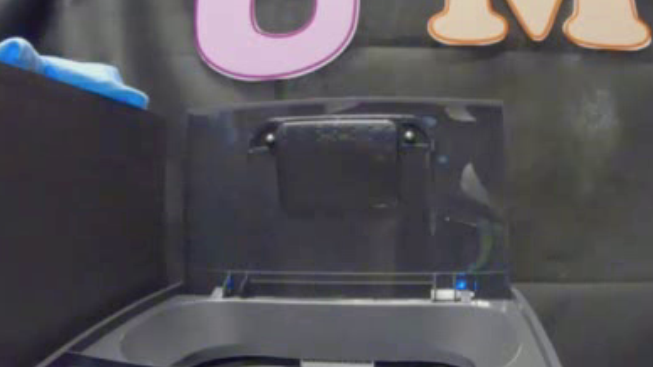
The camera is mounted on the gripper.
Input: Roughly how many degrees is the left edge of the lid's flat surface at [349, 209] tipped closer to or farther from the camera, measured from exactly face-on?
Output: 9 deg farther from the camera
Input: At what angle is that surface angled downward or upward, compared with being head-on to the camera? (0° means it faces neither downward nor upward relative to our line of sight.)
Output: 0 deg
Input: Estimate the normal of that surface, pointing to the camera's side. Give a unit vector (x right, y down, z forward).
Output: x=-0.19, y=-0.05, z=-0.98
